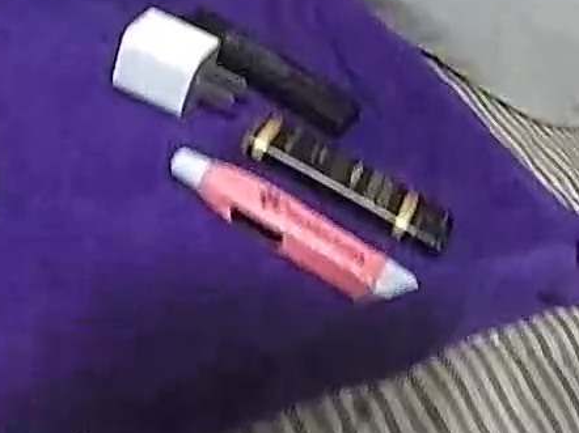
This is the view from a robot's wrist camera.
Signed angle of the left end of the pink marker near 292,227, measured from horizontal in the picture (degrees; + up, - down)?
33
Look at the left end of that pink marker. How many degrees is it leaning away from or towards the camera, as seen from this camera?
away from the camera by 4 degrees
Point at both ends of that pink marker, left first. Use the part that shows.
175,155 and 407,303
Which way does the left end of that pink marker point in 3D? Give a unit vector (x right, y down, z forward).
[-0.85, -0.53, 0.09]
